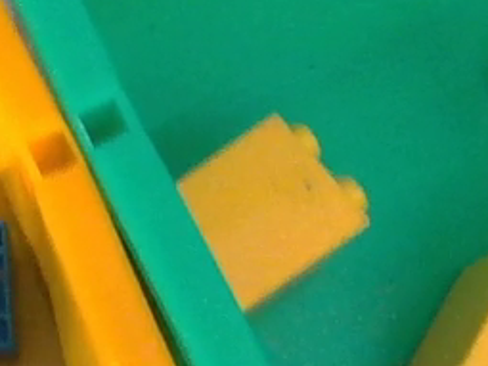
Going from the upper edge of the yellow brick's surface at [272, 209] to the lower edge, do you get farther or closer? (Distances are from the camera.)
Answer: Closer
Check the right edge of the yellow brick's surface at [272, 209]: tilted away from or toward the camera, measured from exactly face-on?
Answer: Away
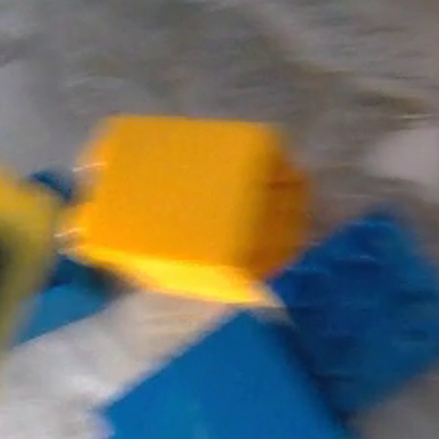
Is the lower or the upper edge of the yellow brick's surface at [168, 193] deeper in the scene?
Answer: Upper
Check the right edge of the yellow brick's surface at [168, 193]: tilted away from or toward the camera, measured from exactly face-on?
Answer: Toward
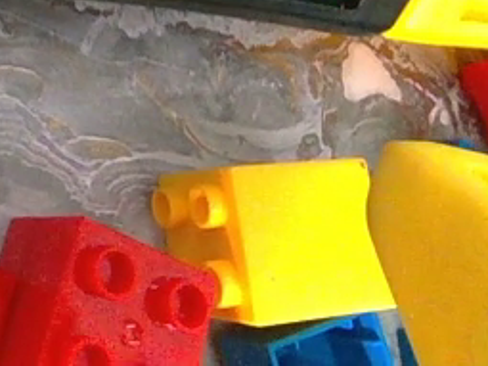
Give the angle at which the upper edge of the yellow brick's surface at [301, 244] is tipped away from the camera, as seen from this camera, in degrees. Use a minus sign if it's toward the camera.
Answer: 2
